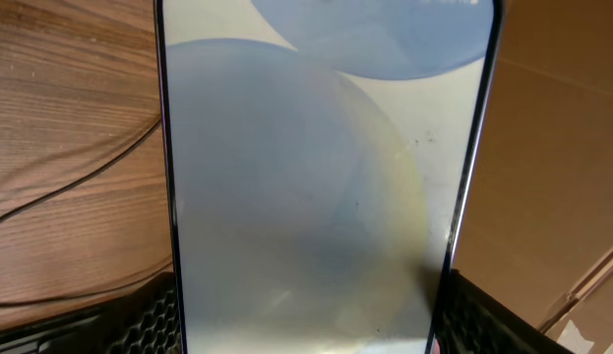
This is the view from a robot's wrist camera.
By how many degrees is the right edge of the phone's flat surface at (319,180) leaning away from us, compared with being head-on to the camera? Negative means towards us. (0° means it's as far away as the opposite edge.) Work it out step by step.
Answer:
Normal (right, down, forward): x=0.05, y=0.30, z=-0.95
Result: 5
